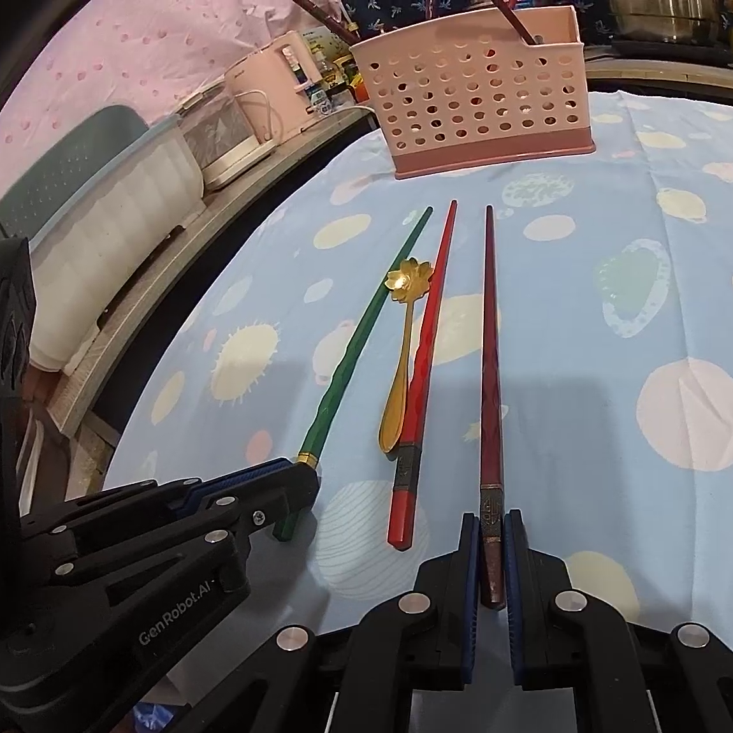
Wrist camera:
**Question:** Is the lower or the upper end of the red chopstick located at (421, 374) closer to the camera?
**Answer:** The lower end

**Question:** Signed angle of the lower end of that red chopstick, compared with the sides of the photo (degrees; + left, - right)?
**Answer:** 9

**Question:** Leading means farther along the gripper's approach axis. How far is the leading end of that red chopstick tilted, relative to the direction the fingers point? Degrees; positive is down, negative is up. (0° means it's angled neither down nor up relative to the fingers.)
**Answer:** -44

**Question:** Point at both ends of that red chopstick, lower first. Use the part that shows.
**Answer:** (399, 550) and (454, 200)

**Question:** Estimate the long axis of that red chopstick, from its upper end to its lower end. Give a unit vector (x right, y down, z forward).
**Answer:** x=-0.20, y=0.76, z=-0.61

